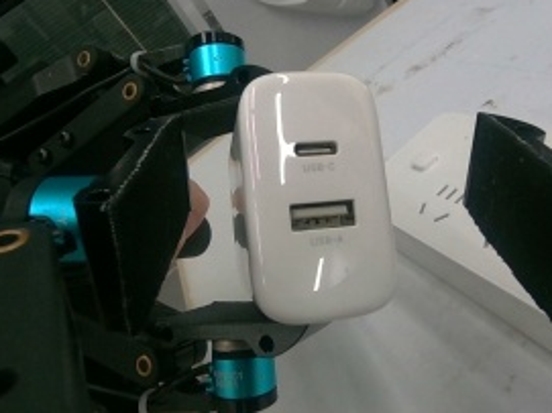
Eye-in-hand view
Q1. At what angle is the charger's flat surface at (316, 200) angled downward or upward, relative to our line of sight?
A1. 5 degrees up

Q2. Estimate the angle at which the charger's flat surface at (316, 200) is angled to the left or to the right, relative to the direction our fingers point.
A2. 7 degrees right

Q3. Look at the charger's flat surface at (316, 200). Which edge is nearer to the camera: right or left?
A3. Left

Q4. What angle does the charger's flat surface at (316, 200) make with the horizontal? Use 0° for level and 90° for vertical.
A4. 61 degrees

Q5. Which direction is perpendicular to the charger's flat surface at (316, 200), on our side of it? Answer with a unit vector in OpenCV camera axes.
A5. x=0.09, y=-0.08, z=-0.99

